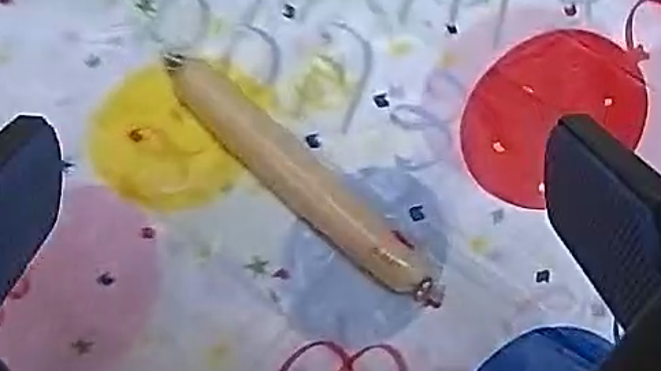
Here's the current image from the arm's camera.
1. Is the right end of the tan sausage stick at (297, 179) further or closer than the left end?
Closer.
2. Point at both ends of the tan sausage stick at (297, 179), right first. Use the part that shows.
(428, 298) and (168, 57)
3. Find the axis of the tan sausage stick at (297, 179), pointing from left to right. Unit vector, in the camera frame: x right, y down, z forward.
x=0.72, y=0.67, z=-0.17
